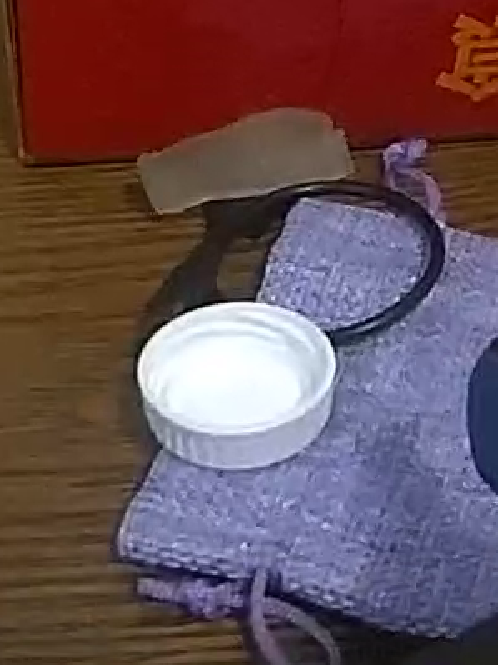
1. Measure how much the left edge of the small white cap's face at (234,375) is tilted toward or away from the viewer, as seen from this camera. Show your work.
Normal (right, down, forward): (0.03, -0.68, -0.73)
Result: 2° toward the viewer
